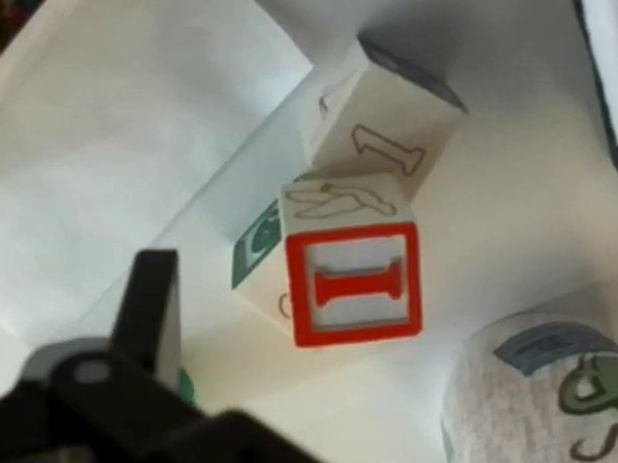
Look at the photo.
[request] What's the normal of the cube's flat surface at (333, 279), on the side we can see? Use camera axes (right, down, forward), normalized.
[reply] (0.02, 0.43, -0.90)
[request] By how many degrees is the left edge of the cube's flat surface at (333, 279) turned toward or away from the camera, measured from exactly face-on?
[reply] toward by 3 degrees
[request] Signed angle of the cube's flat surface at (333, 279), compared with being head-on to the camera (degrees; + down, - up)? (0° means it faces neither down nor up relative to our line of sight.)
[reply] 29
